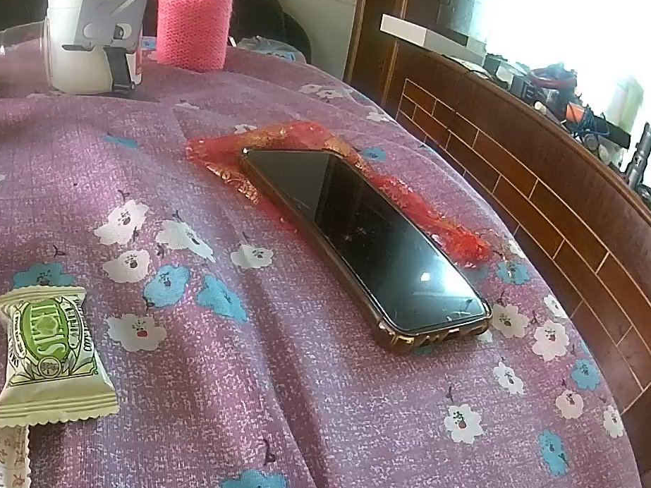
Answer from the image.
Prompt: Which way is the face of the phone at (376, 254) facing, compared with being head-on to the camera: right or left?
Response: Right.

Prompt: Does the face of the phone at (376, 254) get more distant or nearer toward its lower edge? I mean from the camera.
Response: Nearer.

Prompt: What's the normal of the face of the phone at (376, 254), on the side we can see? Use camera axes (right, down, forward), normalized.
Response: [0.28, -0.78, -0.56]

